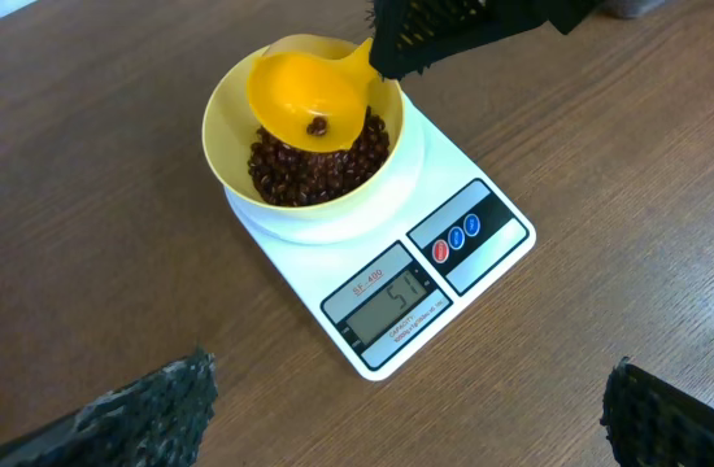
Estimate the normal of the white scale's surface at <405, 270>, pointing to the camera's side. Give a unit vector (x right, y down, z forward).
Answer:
[-0.08, -0.28, -0.96]
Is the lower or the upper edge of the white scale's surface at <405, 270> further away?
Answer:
upper
